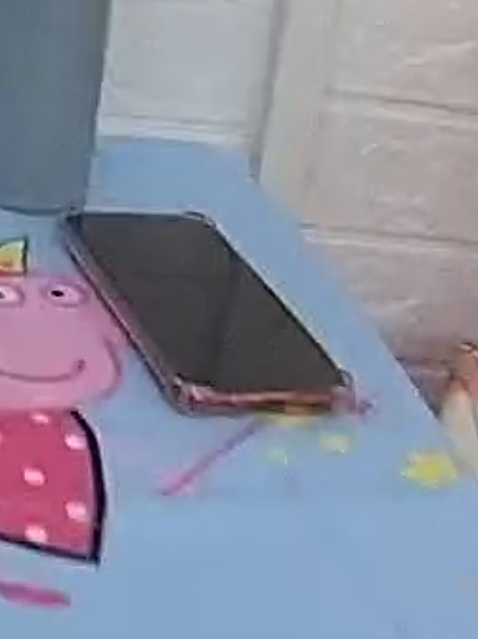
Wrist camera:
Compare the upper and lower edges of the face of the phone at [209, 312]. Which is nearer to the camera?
lower

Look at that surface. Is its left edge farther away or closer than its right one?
closer

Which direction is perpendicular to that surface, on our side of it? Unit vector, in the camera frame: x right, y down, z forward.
x=0.20, y=-0.89, z=-0.42

